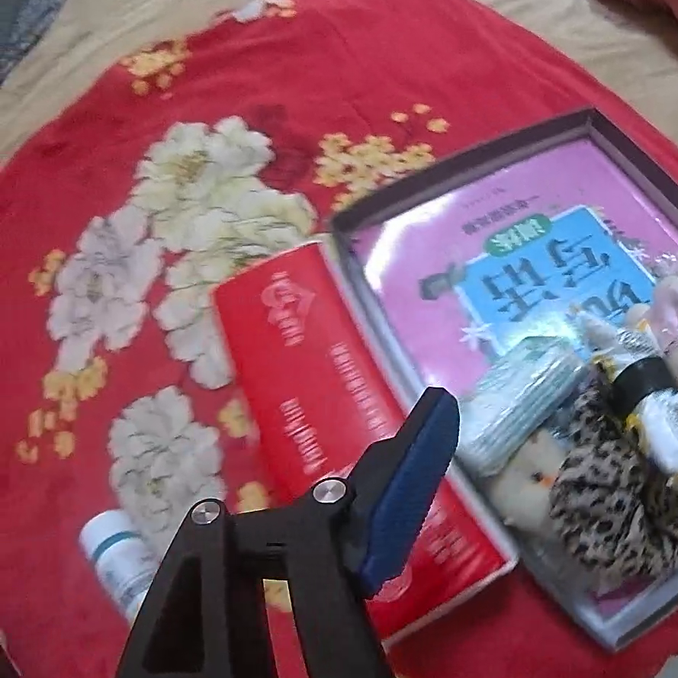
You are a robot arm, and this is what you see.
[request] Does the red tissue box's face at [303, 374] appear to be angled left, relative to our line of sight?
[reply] Yep
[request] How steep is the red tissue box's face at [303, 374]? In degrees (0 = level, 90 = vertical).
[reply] 4 deg
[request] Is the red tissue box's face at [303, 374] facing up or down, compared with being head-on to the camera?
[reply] Up
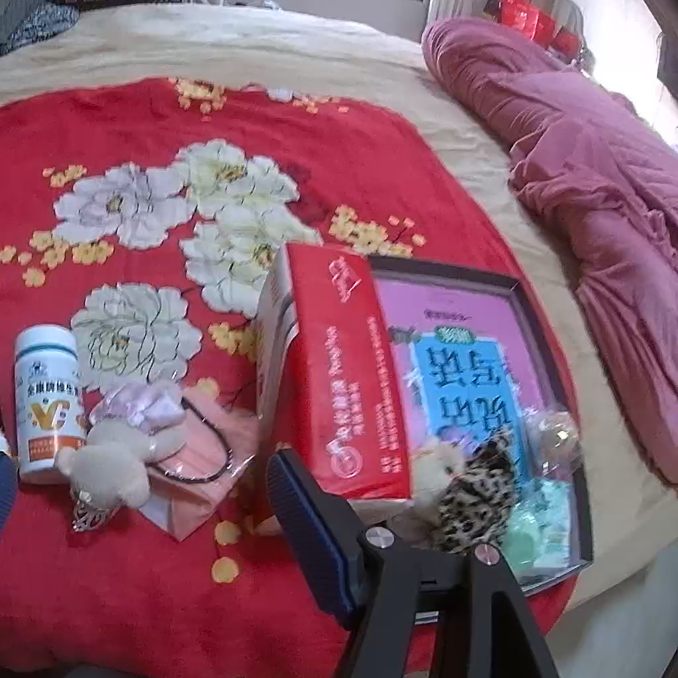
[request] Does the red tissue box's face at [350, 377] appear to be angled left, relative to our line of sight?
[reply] Nope
